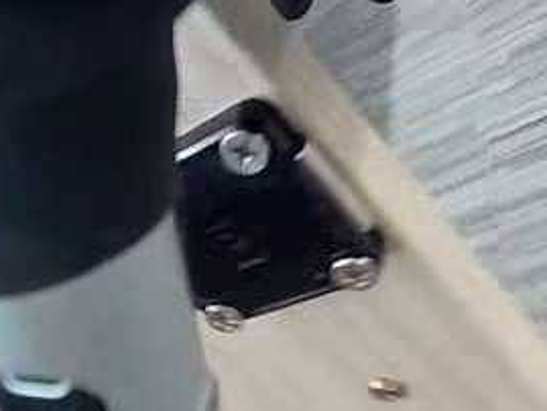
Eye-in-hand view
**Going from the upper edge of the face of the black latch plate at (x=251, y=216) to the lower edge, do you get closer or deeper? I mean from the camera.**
Deeper

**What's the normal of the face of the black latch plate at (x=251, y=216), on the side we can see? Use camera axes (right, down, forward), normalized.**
(0.01, 0.55, -0.83)

